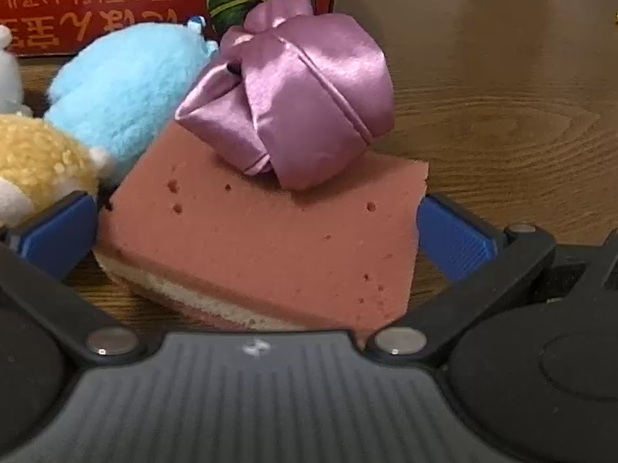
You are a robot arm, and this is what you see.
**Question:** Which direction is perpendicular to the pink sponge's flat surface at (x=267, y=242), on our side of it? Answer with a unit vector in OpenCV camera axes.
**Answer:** x=0.10, y=-0.56, z=-0.83

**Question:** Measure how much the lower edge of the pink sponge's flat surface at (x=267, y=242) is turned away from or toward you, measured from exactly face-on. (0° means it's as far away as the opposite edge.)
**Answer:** Toward me by 32 degrees.

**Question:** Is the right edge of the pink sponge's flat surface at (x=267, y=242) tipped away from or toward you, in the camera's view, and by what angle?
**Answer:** Away from me by 3 degrees.

